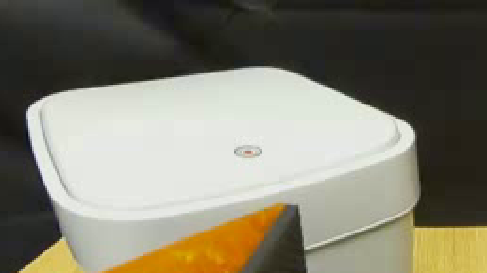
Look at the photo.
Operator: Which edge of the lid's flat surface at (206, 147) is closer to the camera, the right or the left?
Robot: Right
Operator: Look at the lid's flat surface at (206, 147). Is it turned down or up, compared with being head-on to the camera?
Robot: Up
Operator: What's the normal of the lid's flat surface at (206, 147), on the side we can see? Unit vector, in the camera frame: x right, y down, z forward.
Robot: [-0.08, -0.91, -0.40]
